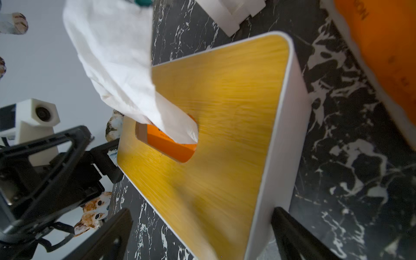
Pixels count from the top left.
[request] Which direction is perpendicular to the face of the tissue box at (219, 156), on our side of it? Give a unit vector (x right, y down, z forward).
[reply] [-0.65, -0.15, -0.75]
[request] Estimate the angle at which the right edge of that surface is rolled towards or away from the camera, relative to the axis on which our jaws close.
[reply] 42 degrees towards the camera.
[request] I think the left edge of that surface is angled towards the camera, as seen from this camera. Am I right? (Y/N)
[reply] N
